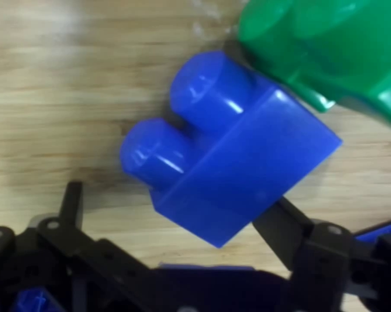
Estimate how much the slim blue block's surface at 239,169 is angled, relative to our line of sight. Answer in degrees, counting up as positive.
-32
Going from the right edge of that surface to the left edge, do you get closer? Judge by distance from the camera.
yes
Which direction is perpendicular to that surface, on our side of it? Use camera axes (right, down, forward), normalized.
[0.20, 0.47, -0.86]
